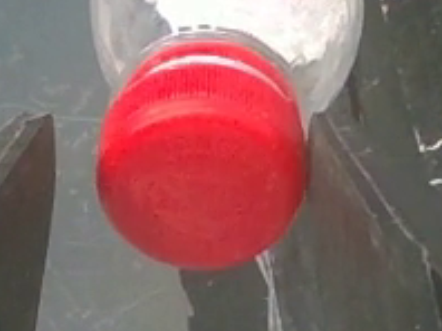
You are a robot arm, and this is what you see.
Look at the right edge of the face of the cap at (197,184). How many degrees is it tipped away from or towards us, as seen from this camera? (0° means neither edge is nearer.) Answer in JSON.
{"direction": "away", "degrees": 1}
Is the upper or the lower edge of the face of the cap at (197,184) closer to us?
Upper
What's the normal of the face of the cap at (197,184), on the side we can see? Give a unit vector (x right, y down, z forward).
(0.03, 0.55, -0.83)
